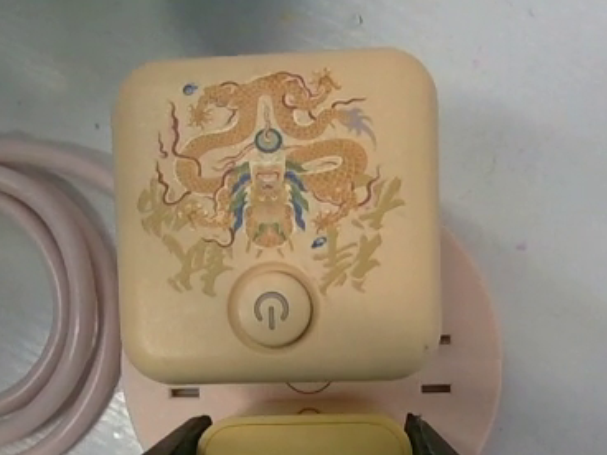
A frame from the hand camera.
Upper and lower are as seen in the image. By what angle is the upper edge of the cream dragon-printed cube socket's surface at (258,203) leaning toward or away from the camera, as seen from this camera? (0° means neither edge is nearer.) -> 12 degrees away.
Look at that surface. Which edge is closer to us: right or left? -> Right.
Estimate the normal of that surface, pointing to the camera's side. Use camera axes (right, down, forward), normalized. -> x=-0.10, y=-0.18, z=-0.98
